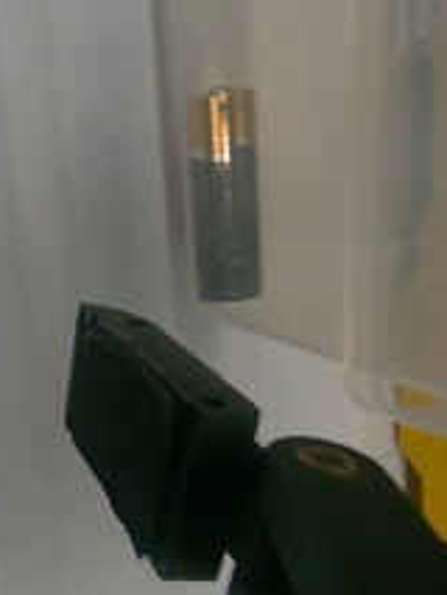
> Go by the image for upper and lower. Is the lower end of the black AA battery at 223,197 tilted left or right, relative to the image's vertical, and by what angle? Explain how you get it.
Ends: lower 227,301; upper 219,89
Result: 2 degrees right.
